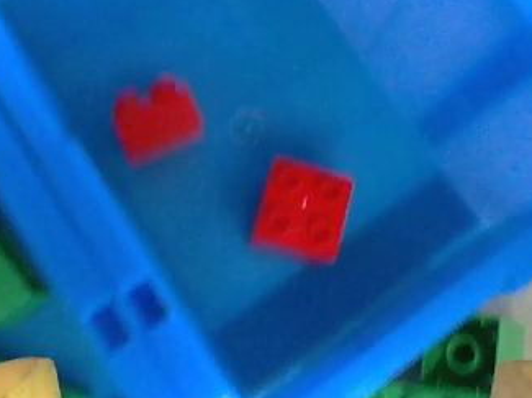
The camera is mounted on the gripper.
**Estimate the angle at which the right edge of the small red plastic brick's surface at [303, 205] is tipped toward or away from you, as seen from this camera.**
12 degrees away.

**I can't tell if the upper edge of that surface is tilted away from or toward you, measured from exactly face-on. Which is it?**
Away.

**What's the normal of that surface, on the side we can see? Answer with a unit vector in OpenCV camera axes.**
(0.15, -0.15, -0.98)

